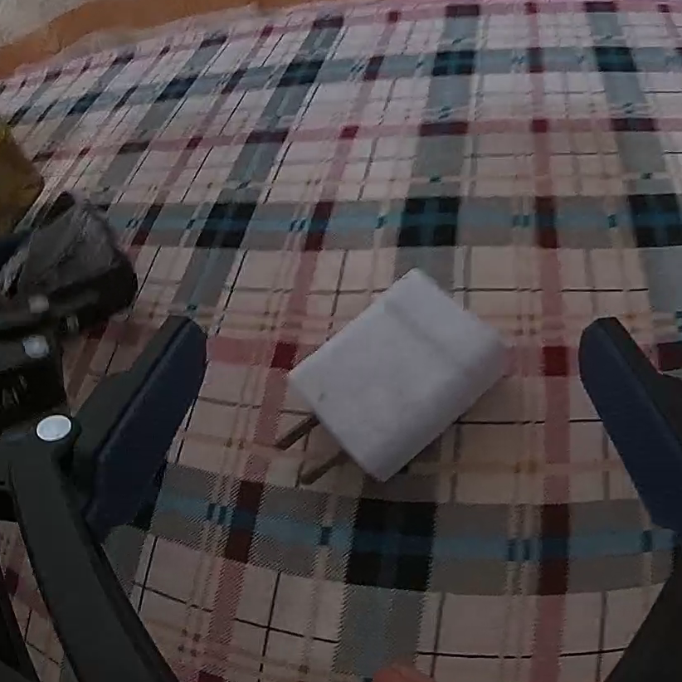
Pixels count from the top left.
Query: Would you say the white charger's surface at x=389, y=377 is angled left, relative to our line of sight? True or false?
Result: true
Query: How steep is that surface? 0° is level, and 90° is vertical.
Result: 3°
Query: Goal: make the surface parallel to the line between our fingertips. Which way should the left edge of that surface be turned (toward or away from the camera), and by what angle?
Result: turn it toward the camera by 10°
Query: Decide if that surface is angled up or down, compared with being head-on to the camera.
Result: up
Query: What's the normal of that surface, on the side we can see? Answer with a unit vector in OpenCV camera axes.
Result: [-0.25, -0.41, -0.88]
